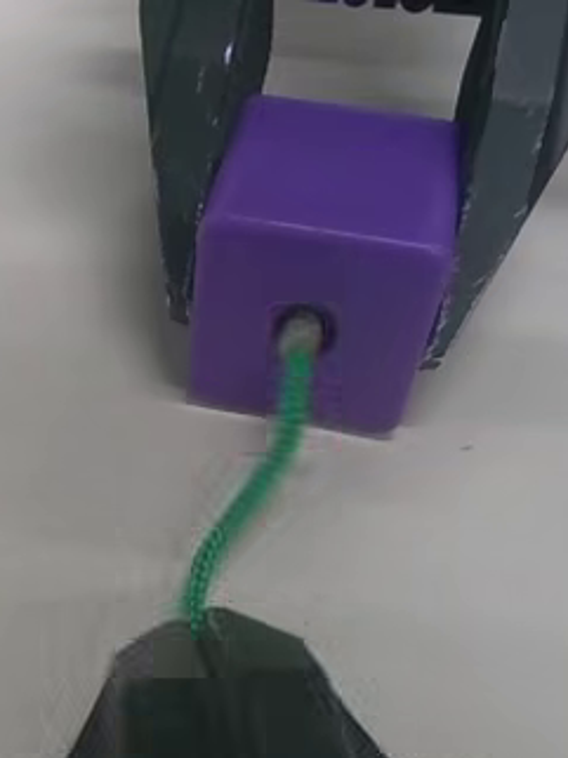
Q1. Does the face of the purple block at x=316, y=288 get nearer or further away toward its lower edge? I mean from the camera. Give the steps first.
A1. Normal (right, down, forward): (-0.11, 0.60, -0.79)
Result: further away

